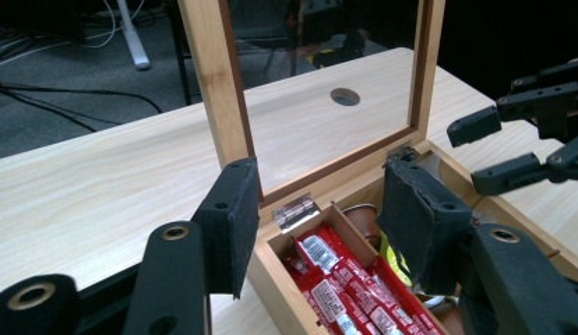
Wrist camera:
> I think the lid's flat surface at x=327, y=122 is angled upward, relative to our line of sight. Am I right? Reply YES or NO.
NO
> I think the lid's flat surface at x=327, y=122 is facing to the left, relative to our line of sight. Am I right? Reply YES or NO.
NO
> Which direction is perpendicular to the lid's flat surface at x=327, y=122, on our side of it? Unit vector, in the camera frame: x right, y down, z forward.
x=0.57, y=0.35, z=-0.74
